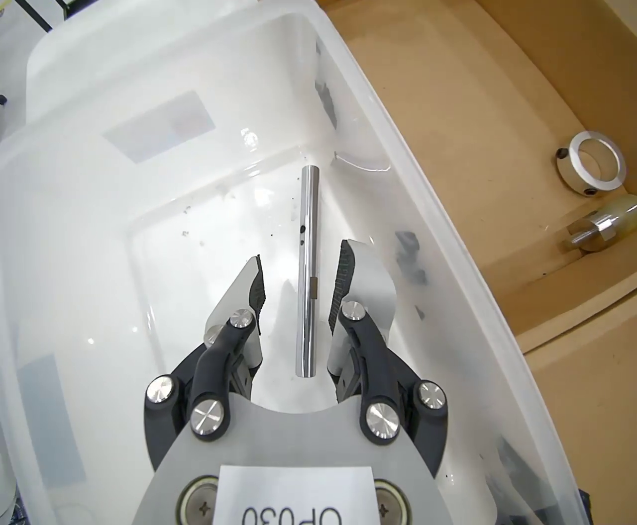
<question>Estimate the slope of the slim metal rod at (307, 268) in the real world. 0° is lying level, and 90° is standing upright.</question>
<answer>0 deg</answer>
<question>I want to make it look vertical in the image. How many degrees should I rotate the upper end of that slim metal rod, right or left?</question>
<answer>turn it 1 deg left</answer>
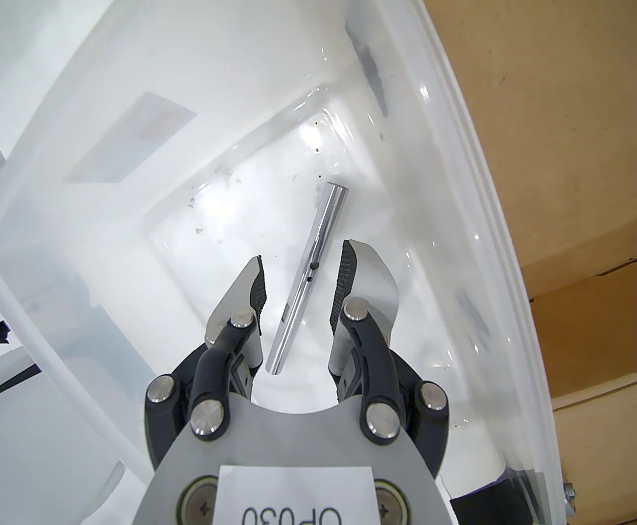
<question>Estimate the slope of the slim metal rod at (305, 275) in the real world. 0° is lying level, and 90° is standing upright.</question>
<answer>0 deg</answer>
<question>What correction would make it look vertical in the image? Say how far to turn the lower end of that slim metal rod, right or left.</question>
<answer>turn it 19 deg right</answer>
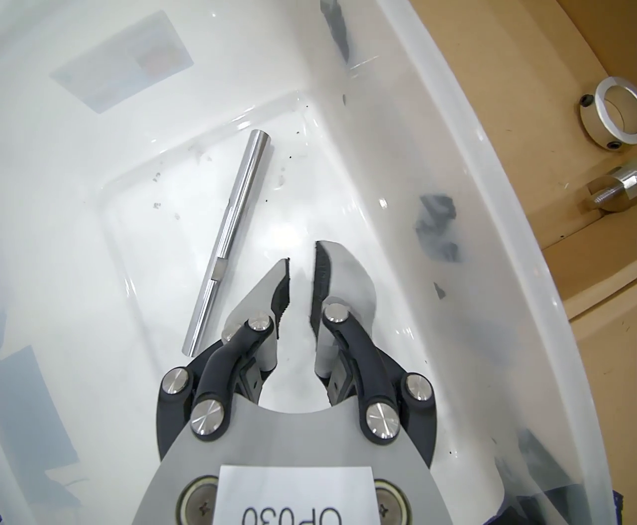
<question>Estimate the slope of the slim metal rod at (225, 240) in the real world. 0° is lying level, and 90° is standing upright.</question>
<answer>1 deg</answer>
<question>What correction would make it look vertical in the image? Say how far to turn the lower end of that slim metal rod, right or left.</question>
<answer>turn it 18 deg right</answer>
